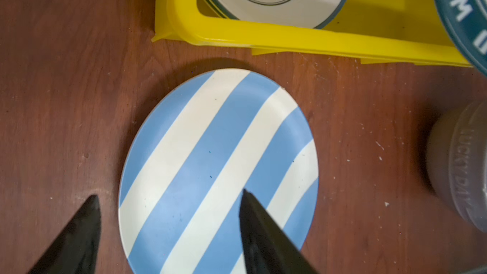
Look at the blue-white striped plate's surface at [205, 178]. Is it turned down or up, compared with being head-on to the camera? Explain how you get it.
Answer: Normal (right, down, forward): x=0.57, y=0.22, z=-0.79
Result: down
